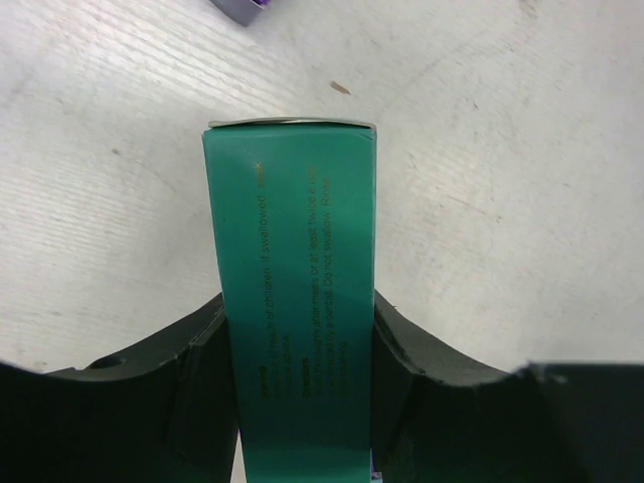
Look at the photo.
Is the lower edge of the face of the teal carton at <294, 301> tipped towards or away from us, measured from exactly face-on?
Away
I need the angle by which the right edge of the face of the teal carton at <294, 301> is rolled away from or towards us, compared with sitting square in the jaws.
2 degrees away
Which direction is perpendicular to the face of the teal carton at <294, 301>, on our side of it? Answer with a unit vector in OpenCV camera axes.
x=0.02, y=0.27, z=-0.96
